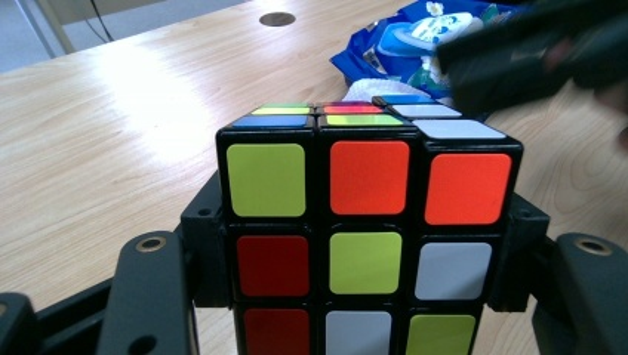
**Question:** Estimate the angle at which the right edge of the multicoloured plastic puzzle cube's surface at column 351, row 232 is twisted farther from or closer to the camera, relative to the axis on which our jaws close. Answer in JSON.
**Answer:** {"direction": "closer", "degrees": 3}

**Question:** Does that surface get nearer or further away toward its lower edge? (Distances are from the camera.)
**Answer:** Further away.

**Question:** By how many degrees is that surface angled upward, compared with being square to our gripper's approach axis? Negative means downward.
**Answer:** 2

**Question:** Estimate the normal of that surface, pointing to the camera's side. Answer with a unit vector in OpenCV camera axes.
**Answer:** x=-0.05, y=0.27, z=-0.96

